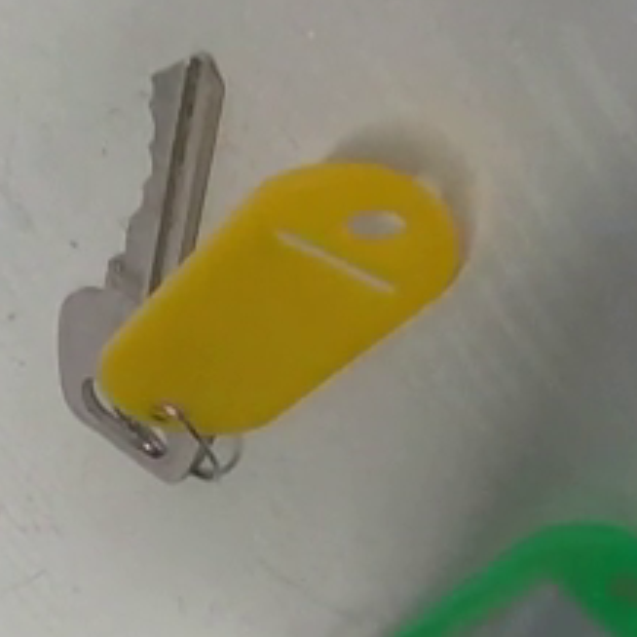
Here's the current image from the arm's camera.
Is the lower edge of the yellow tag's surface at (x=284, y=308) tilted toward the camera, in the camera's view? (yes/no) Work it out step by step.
Normal (right, down, forward): [-0.09, 0.74, -0.66]
Result: no

